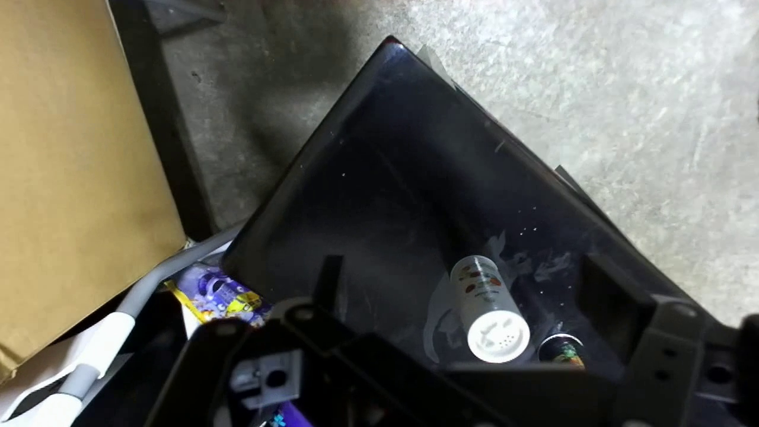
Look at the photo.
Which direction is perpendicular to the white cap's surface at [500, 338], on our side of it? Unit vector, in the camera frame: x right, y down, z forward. [-0.07, 0.32, -0.94]
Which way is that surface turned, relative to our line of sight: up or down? Down.
